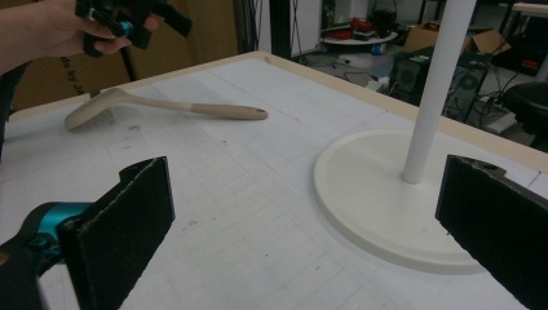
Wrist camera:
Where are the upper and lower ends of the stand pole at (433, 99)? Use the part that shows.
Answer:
(463, 0) and (409, 182)
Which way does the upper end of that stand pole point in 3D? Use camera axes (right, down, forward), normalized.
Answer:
[-0.04, -0.83, -0.56]
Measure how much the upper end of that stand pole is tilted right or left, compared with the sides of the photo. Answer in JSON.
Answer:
{"direction": "right", "degrees": 17}
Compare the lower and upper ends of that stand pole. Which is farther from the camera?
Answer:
The lower end
